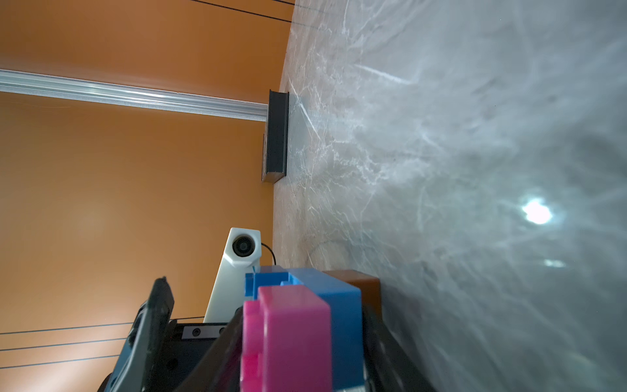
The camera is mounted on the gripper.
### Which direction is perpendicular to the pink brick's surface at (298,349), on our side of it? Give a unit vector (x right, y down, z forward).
(0.25, -0.10, -0.96)

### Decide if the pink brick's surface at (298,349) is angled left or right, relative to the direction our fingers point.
Right

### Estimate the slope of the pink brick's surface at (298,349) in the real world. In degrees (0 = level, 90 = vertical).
89°

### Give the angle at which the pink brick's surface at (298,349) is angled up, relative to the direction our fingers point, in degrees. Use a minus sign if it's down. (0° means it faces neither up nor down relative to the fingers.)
34

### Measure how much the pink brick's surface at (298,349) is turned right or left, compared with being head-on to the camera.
Right by 12°

